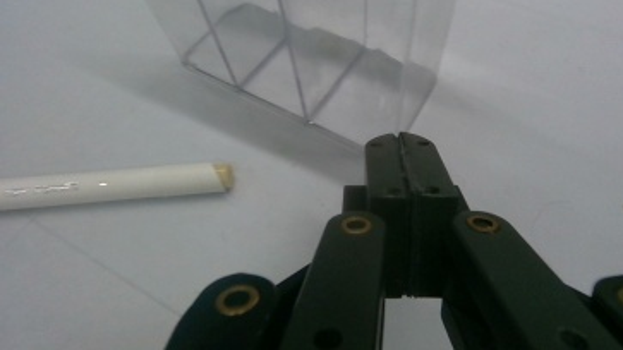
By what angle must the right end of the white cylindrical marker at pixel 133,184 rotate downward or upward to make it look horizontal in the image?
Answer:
turn it 5° downward
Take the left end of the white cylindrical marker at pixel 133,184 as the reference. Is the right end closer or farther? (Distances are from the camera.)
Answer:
closer
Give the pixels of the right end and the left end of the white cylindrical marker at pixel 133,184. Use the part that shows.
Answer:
232,176 and 0,195
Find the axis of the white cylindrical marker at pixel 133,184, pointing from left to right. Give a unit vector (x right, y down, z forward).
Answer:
(0.99, -0.08, -0.10)
